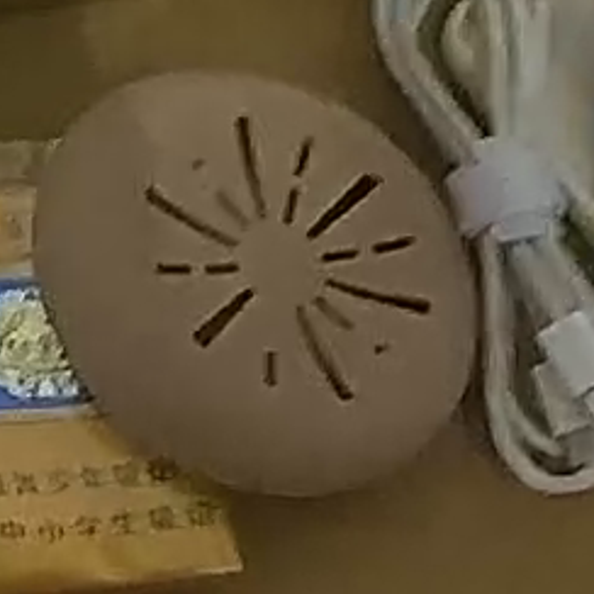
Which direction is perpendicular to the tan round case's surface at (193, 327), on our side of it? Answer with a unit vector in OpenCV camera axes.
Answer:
(0.53, -0.33, -0.78)
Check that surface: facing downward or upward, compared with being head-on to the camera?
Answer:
Up.
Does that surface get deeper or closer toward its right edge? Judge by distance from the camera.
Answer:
Deeper.
